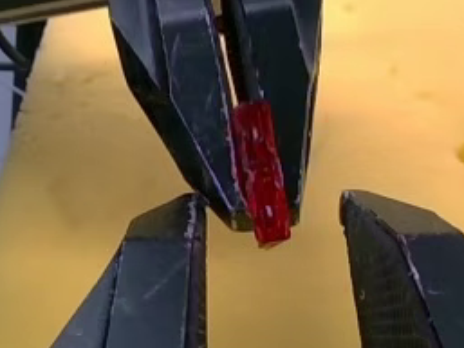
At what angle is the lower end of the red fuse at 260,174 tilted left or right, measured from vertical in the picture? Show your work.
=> Ends: lower 277,245; upper 243,103
Result: Right by 13 deg
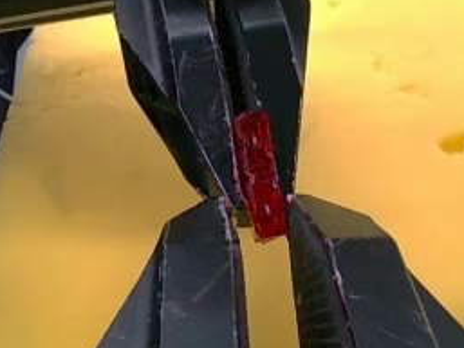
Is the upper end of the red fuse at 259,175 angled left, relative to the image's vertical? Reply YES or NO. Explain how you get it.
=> Ends: upper 246,112; lower 273,239
Result: YES
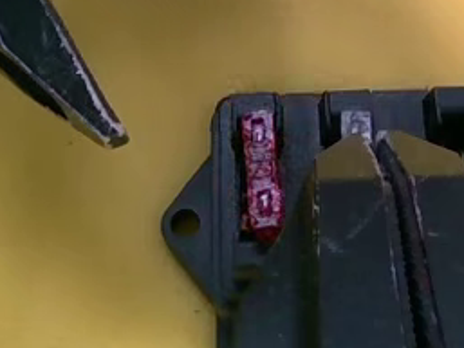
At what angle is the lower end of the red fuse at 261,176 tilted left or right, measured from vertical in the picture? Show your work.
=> Ends: lower 265,242; upper 258,110
Result: Right by 3 deg
